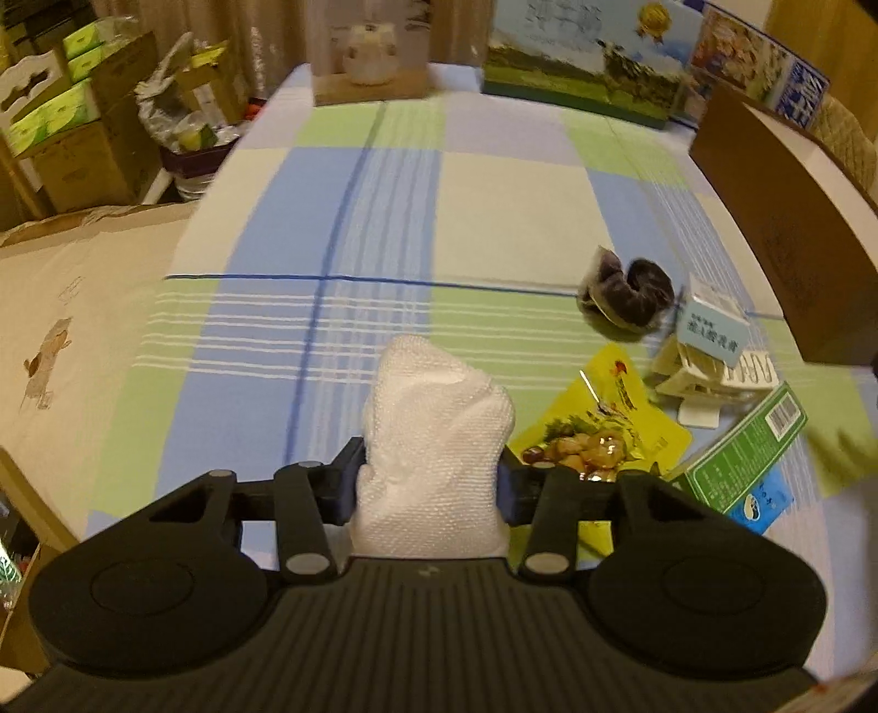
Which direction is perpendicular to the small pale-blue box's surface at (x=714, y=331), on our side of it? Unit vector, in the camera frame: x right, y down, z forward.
[-0.55, 0.27, -0.79]

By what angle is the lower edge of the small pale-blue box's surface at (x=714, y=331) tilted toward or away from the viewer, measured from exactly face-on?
away by 12 deg

